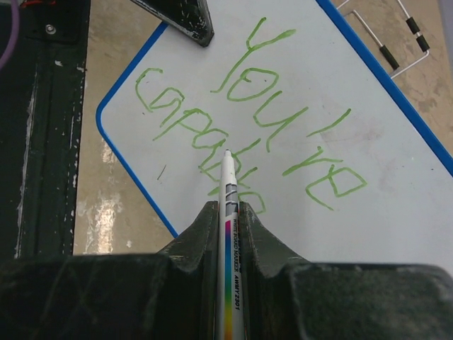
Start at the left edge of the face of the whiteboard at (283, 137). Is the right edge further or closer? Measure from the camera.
Closer.
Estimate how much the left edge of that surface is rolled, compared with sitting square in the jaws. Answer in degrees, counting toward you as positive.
-21
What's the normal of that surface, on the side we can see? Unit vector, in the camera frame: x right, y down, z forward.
x=-0.38, y=0.15, z=-0.91
